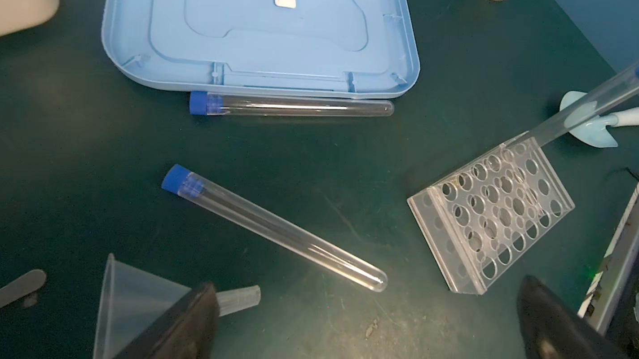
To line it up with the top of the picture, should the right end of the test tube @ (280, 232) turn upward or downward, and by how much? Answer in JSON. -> {"turn": "up", "degrees": 27}
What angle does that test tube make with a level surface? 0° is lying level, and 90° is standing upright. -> 0 degrees
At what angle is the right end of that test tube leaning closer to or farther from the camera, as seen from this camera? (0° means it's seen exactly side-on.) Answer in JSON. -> {"direction": "farther", "degrees": 5}
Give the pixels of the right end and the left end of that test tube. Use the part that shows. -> (386, 285) and (166, 175)
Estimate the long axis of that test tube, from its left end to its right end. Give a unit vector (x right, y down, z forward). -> [0.88, 0.45, 0.12]
